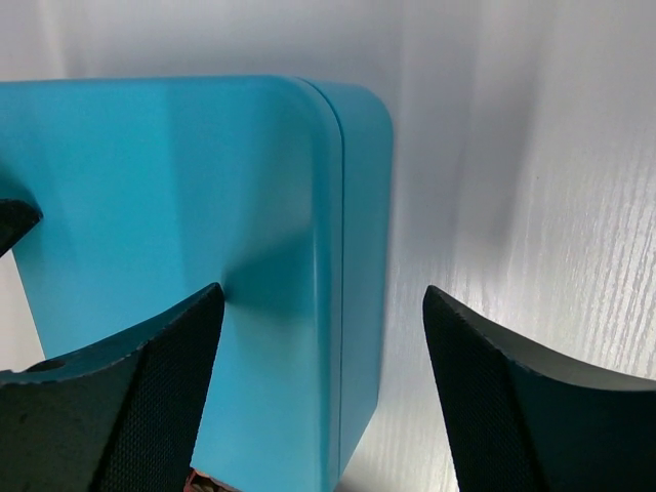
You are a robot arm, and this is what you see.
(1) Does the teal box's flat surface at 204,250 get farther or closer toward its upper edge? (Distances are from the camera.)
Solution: Closer.
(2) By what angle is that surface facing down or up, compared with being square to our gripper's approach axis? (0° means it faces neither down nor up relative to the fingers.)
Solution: Up by 30 degrees.
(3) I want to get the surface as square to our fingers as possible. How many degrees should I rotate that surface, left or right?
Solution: Turn it right by 28 degrees.
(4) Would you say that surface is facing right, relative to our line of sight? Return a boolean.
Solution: False
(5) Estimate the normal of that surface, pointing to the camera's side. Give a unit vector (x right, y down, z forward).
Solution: [-0.43, 0.30, -0.85]
